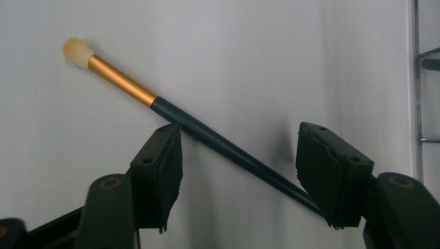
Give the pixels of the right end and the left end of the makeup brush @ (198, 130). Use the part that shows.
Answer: (323, 211) and (64, 43)
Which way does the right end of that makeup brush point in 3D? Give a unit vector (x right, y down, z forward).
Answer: (0.83, 0.55, 0.06)
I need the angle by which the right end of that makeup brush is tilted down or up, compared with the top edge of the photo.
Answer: Down by 33 degrees.
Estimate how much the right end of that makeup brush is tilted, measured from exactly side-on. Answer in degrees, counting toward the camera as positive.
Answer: 0
